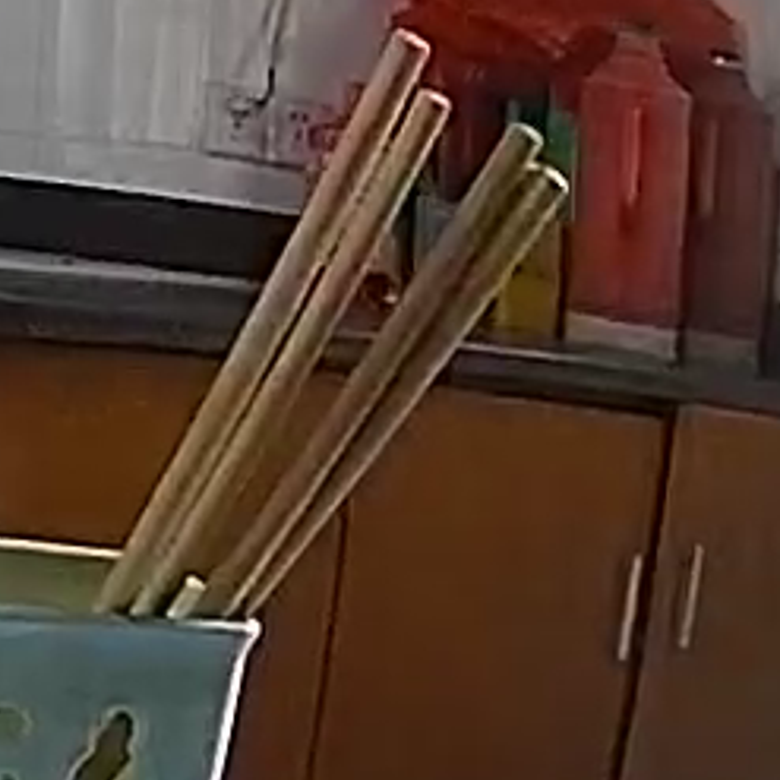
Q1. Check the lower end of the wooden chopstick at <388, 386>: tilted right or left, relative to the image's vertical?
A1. Left.

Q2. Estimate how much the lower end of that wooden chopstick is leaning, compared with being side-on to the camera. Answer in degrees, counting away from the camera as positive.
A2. 6

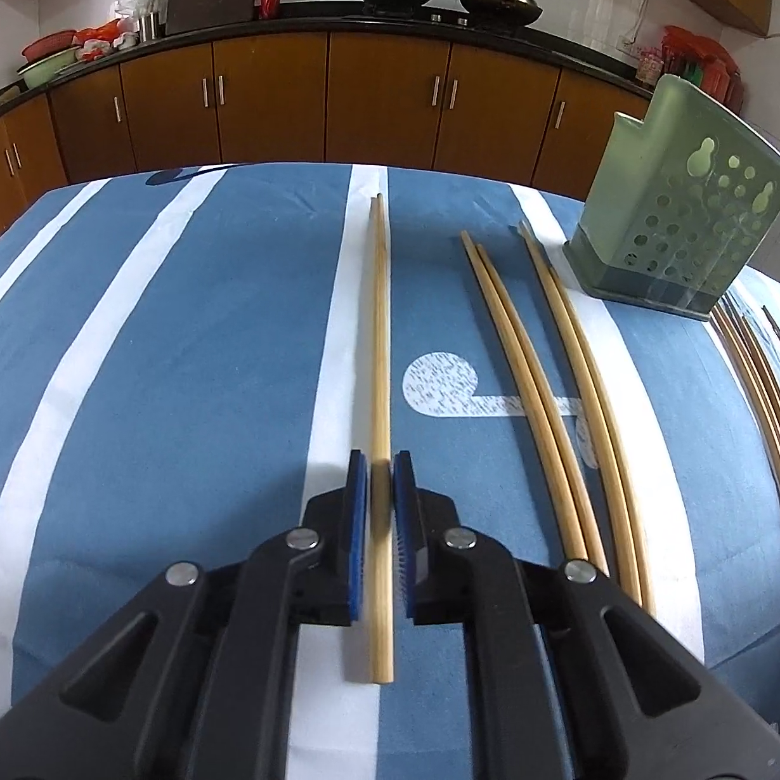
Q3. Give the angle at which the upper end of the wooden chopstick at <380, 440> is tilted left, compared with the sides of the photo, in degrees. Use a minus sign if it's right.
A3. 0

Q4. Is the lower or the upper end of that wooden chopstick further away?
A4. The upper end.

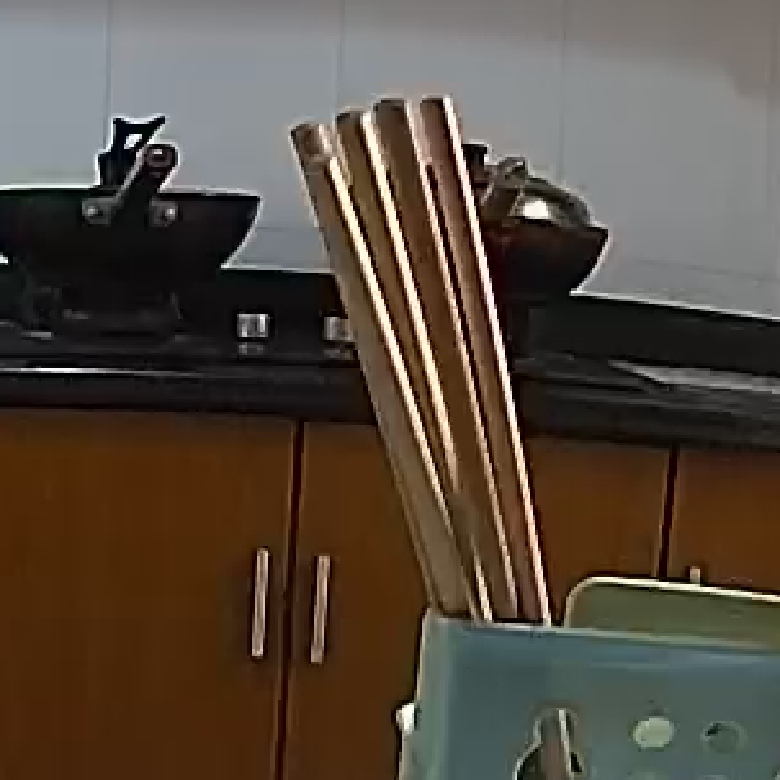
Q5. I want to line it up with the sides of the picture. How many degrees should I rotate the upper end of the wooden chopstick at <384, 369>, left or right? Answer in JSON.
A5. {"turn": "right", "degrees": 16}

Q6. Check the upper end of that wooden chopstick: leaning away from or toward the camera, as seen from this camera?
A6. Toward.

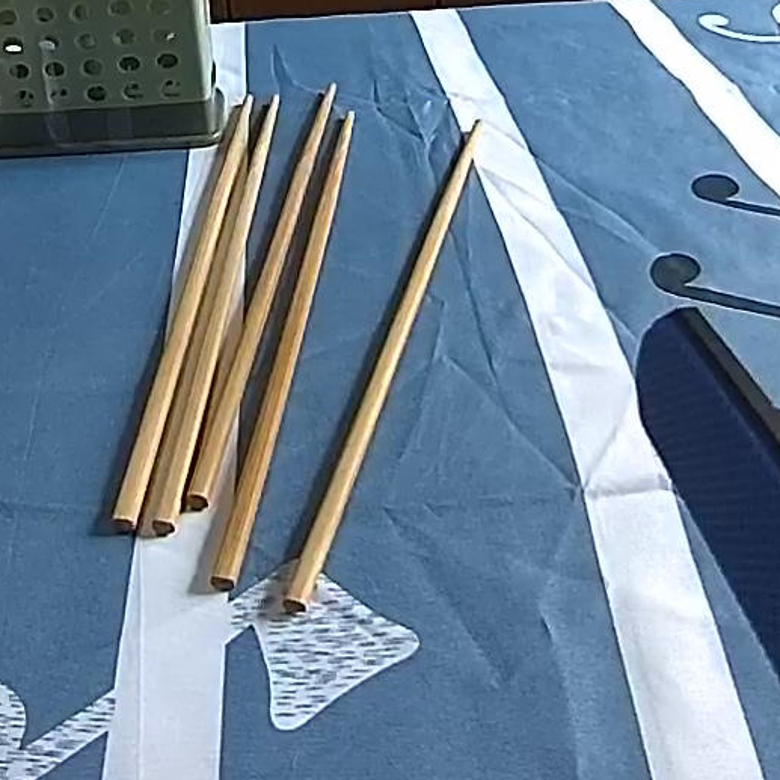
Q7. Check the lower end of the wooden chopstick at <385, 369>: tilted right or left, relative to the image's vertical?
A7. Left.

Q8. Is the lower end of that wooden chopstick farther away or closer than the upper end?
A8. Closer.

